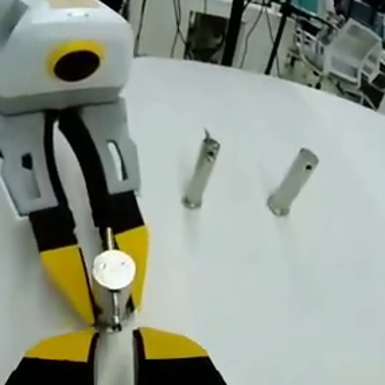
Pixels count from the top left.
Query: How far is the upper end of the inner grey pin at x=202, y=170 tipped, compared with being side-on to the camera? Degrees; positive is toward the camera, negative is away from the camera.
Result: 40
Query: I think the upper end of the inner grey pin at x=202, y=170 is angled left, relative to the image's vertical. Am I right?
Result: No
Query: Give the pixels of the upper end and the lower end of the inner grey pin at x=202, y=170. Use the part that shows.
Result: x=215, y=132 and x=188, y=208
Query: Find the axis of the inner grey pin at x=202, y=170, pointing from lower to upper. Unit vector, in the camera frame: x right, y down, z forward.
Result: (0.25, -0.68, -0.69)
